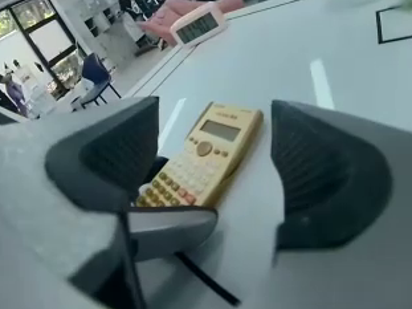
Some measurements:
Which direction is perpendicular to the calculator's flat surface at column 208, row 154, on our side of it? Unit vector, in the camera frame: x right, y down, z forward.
(-0.56, -0.44, -0.70)
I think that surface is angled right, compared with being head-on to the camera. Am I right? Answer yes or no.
No.
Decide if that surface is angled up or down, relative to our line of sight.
Up.
